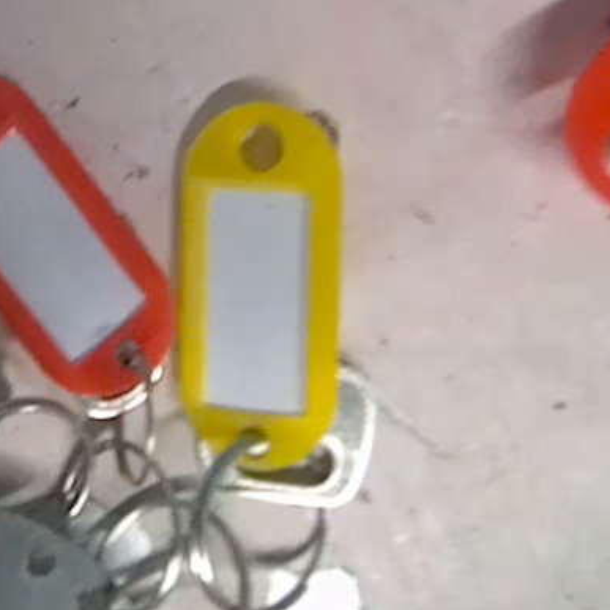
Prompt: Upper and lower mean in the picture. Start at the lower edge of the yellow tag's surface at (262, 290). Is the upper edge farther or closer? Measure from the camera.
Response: closer

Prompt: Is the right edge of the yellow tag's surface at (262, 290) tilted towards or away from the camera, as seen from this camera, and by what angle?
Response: away from the camera by 6 degrees

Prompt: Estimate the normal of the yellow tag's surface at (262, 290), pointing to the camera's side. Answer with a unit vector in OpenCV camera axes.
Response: (0.14, 0.21, -0.97)

